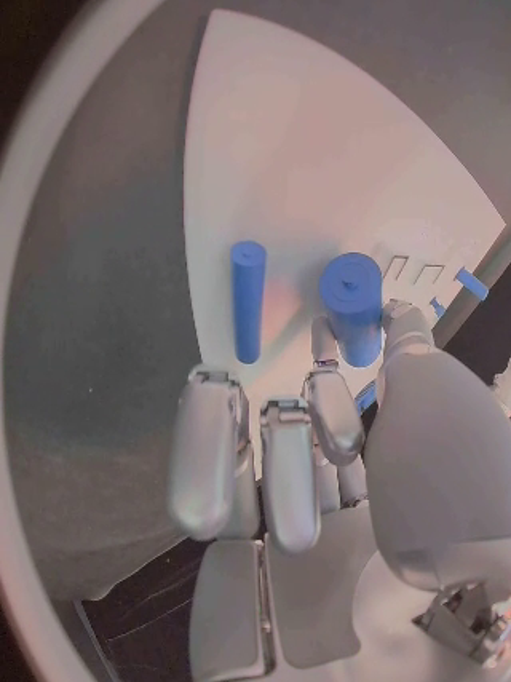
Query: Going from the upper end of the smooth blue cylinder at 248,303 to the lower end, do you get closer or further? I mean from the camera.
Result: Further.
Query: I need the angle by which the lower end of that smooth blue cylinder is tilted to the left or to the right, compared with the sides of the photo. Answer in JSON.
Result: {"direction": "left", "degrees": 1}
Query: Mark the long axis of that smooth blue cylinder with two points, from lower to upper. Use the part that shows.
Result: 249,363 and 250,241
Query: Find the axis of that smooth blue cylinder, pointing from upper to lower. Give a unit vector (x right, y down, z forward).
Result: x=0.00, y=0.67, z=0.74
